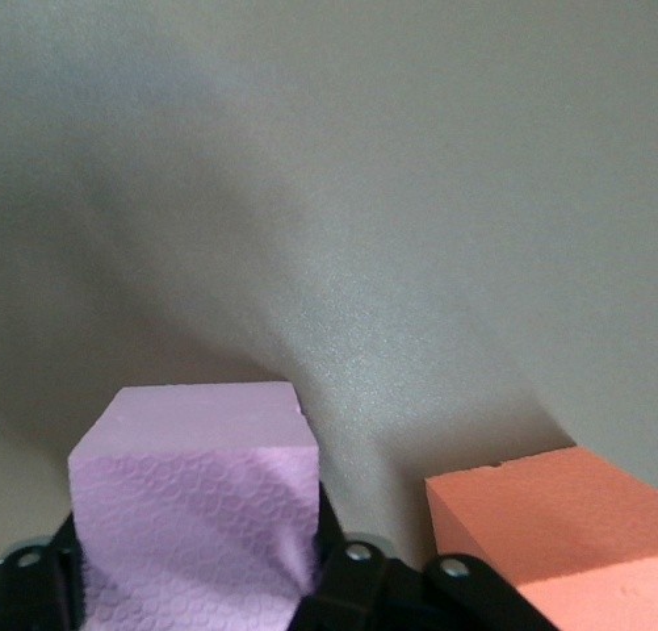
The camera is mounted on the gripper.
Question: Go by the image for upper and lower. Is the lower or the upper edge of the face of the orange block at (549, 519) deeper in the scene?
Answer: upper

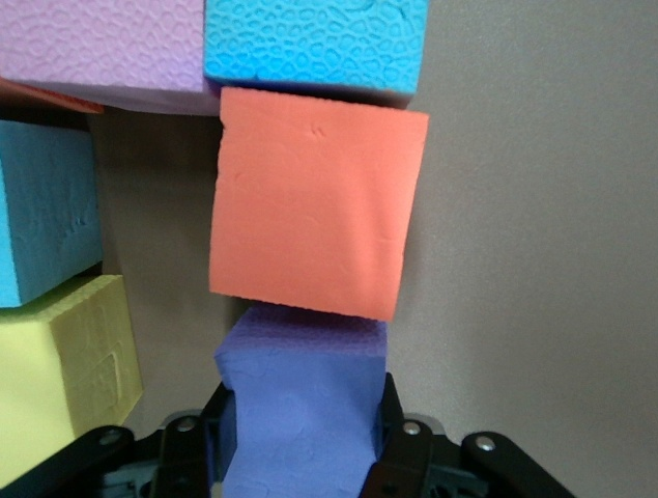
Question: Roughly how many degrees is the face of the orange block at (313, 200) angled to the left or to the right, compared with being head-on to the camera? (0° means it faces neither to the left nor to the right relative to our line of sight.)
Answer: 8° left

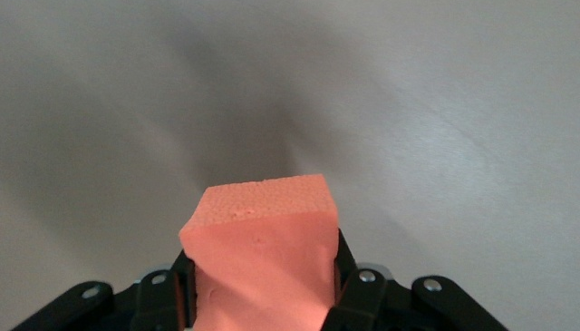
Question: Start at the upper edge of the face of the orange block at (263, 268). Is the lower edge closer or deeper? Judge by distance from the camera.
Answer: deeper

